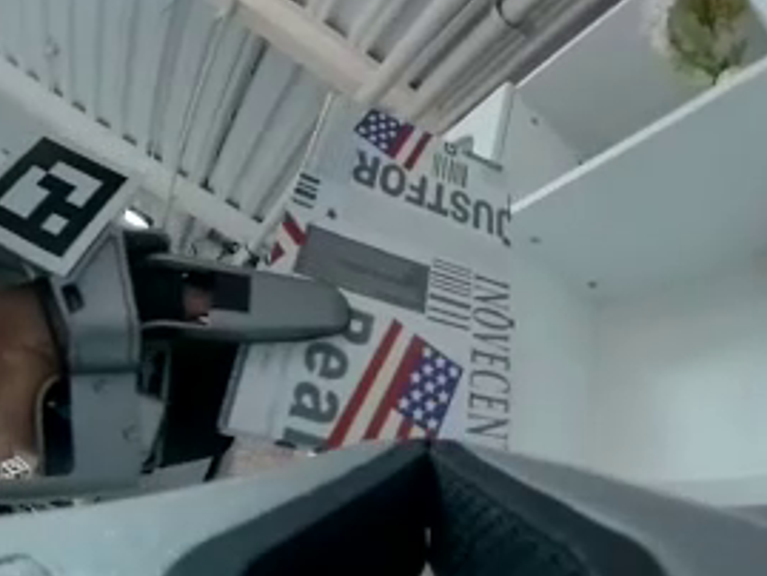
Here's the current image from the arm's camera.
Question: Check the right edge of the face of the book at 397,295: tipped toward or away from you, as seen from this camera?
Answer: away from me

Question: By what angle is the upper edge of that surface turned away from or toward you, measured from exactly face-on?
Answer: away from me by 16°

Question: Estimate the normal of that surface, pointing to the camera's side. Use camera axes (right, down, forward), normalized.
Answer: (0.34, -0.27, -0.90)

